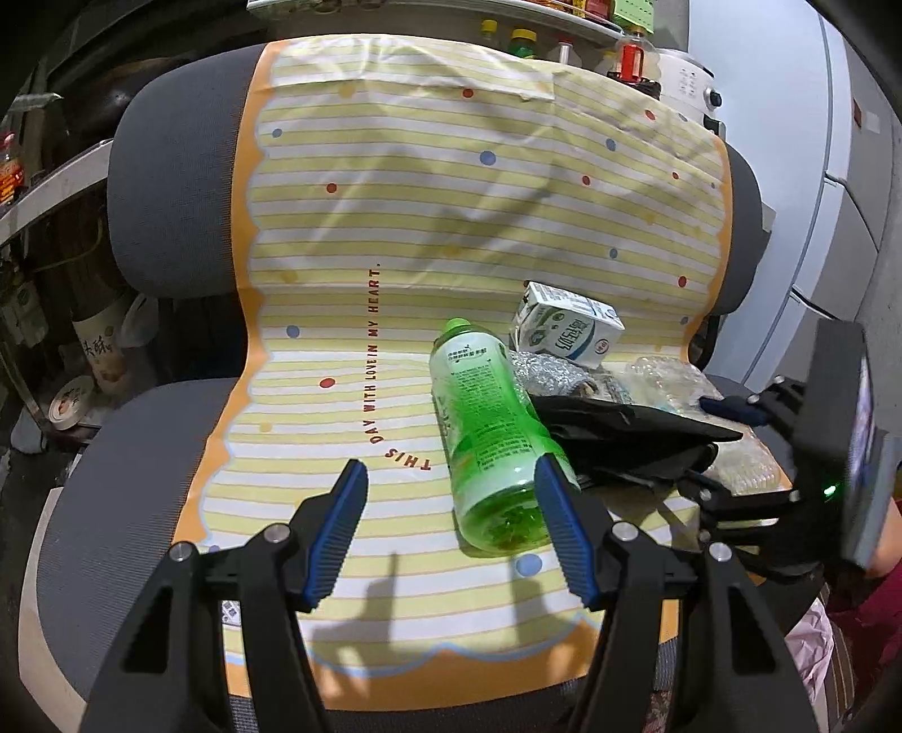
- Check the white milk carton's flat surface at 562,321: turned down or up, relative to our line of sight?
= Down.
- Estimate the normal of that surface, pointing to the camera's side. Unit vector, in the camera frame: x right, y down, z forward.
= [-0.03, 0.74, -0.67]
